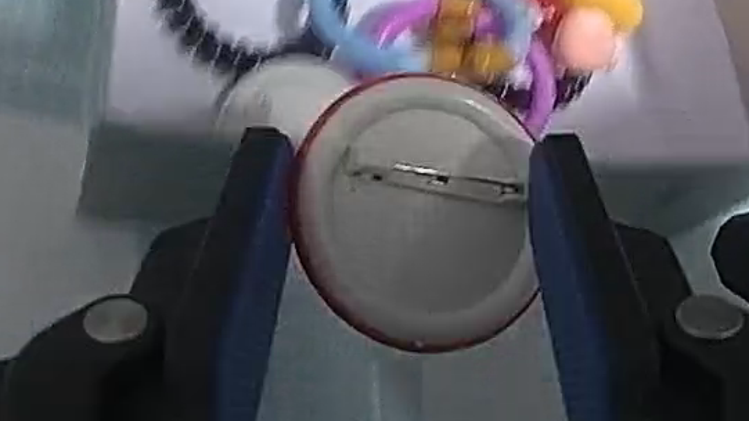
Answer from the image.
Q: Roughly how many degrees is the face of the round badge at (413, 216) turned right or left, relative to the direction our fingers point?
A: Right by 6°.
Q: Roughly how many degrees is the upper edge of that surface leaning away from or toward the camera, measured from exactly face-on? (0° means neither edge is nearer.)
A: Away by 6°.
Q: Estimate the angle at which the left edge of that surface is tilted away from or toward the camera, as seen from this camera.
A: Toward by 6°.
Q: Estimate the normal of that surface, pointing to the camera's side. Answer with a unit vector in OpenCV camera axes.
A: (0.07, -0.11, -0.99)
